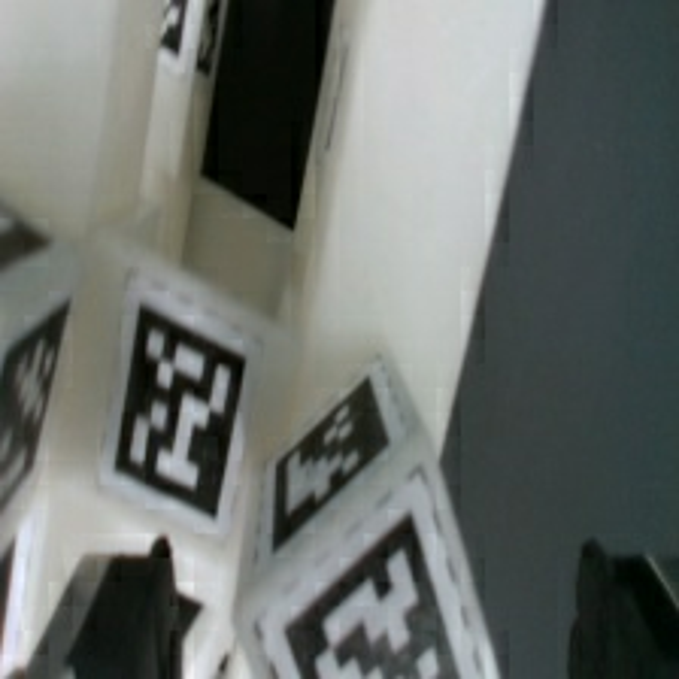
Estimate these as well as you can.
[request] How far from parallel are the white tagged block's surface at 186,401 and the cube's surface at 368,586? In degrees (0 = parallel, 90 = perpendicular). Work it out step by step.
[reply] Normal (right, down, forward): [0.05, 0.25, -0.97]
Other normal: [0.09, 0.23, -0.97]
Result: 3 degrees
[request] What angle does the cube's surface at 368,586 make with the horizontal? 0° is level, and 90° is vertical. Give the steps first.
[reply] Normal (right, down, forward): [0.09, 0.23, -0.97]
Up: [0.10, 0.22, -0.97]
Result: 1 degree
